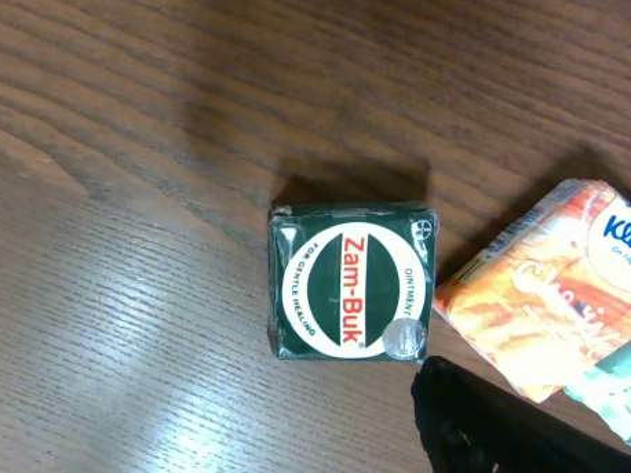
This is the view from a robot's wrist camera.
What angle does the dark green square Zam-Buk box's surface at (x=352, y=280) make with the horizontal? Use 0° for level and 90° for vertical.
1°
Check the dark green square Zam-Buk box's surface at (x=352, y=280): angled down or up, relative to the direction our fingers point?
up
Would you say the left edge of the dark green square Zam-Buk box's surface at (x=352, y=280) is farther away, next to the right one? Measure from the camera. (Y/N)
N
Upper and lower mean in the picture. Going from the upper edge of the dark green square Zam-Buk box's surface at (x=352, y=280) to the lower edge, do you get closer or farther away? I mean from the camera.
farther away
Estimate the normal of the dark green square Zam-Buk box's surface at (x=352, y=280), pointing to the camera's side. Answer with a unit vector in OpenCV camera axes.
(0.15, 0.19, -0.97)
